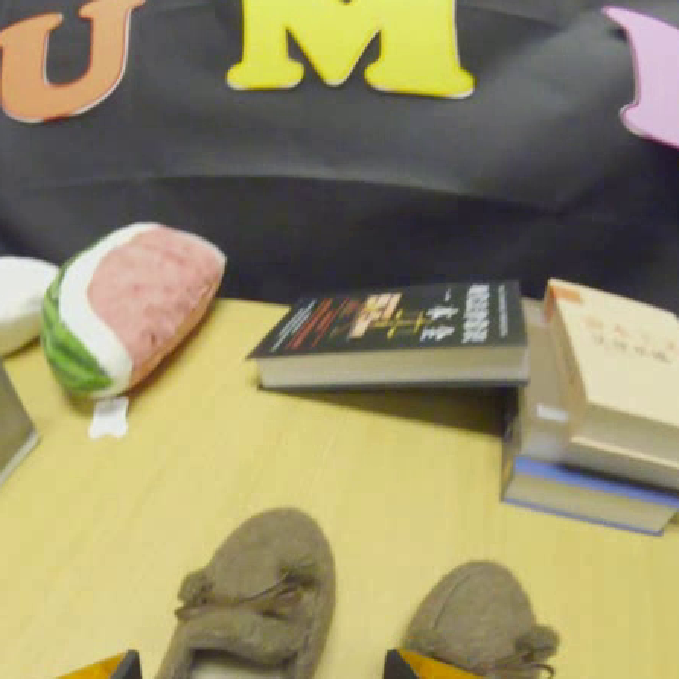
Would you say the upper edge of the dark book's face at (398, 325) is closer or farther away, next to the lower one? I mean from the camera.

farther away

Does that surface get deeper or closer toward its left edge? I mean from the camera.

deeper

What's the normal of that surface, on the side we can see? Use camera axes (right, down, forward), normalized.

[-0.28, -0.86, -0.43]

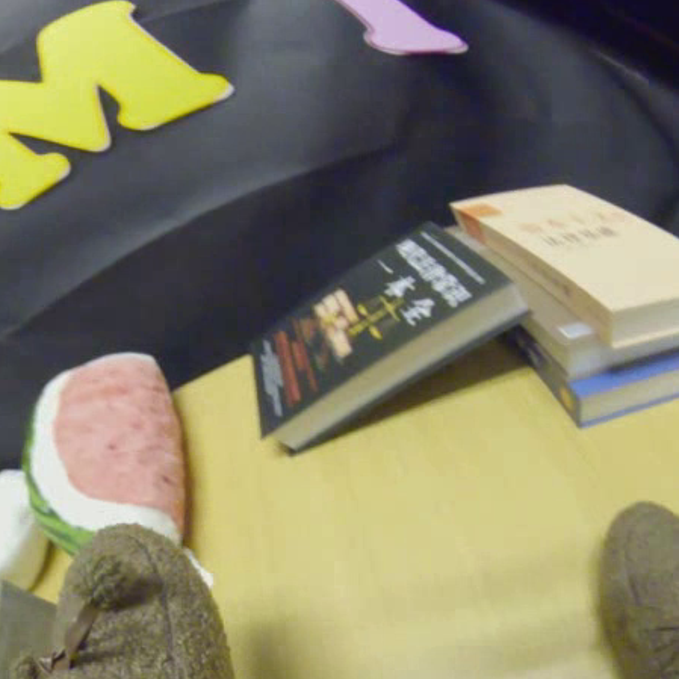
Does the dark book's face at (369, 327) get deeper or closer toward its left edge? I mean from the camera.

deeper

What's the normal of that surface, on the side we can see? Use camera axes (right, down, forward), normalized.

[-0.63, -0.57, -0.53]

